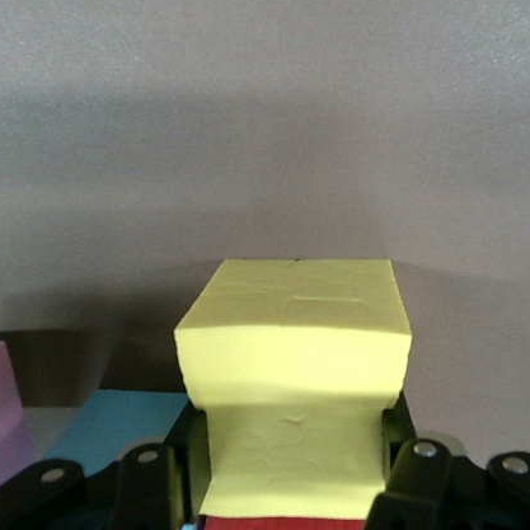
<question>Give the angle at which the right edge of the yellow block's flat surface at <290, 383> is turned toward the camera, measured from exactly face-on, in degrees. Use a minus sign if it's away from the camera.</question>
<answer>5</answer>
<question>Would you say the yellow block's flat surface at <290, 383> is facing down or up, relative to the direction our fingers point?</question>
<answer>down</answer>
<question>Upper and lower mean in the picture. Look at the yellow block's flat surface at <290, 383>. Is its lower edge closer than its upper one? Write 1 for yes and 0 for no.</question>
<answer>0</answer>
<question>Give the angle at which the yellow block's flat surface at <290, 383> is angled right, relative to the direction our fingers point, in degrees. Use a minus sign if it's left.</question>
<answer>0</answer>
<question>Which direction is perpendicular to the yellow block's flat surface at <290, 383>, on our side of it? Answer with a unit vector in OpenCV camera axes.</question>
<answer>x=-0.12, y=0.33, z=-0.94</answer>
